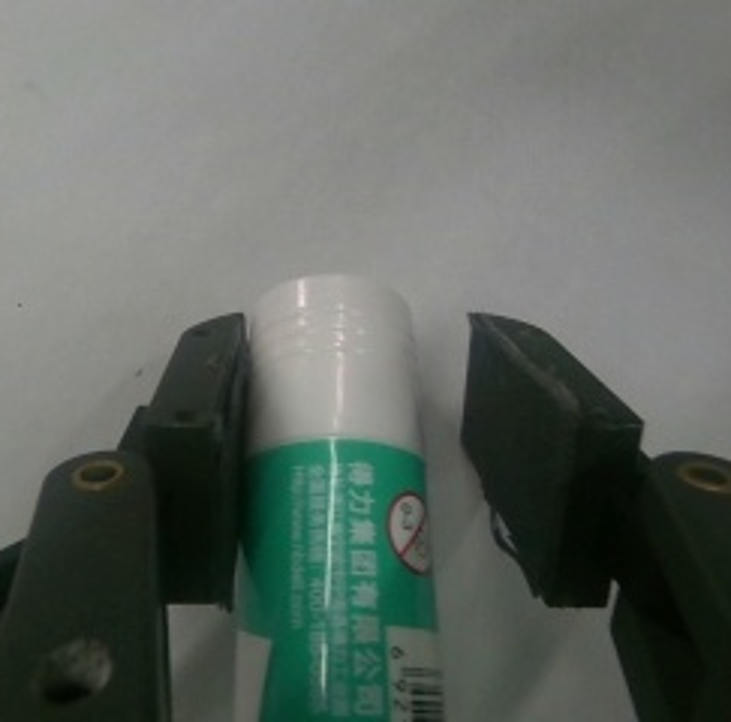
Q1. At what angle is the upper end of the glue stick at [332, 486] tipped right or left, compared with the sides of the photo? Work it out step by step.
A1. Ends: upper [326, 277]; lower [338, 721]
Result: 2° left

